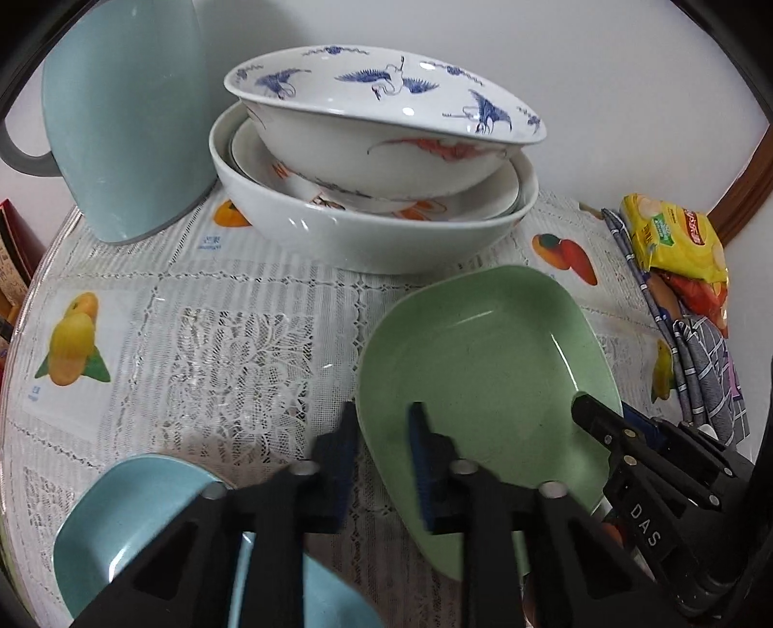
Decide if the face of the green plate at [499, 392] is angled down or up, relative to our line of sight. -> Up
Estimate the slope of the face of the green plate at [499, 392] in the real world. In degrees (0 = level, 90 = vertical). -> 7°
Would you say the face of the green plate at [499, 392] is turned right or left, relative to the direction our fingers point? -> Right
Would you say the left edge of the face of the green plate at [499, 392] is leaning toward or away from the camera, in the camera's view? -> Toward
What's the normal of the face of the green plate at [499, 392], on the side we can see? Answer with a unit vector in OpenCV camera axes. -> x=0.17, y=-0.38, z=-0.91
